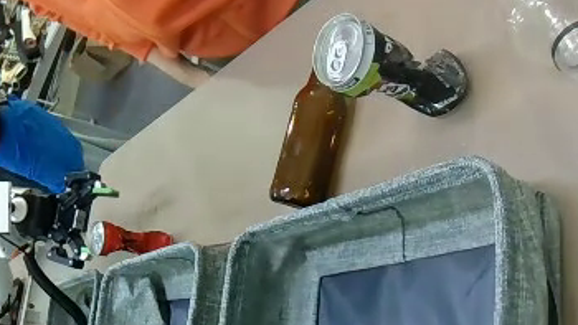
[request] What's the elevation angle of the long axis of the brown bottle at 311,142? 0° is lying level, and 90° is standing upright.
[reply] 1 degree.
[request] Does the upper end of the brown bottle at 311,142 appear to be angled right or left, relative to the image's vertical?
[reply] Right.
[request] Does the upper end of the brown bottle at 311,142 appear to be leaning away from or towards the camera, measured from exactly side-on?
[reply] Away.
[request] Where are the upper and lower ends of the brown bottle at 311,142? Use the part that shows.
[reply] 327,77 and 294,206
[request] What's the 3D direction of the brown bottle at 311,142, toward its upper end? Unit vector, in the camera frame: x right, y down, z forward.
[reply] x=0.26, y=-0.96, z=0.13
